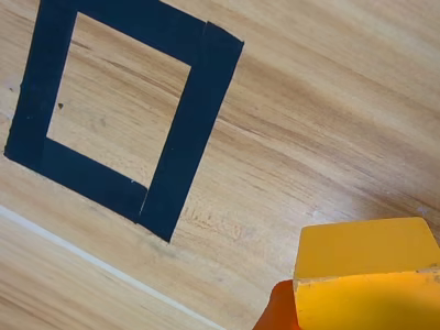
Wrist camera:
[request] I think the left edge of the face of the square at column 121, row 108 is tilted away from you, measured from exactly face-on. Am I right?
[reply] Yes.
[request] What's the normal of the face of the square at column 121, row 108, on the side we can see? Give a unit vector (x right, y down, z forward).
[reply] x=-0.45, y=-0.01, z=-0.89
